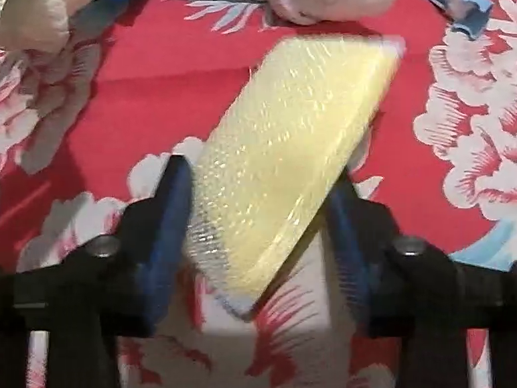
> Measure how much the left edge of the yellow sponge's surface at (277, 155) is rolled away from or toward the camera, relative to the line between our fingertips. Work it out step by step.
Normal (right, down, forward): (-0.46, -0.37, -0.81)
Line between the fingertips: (1.00, 0.00, 0.00)
Result: 28 deg away.
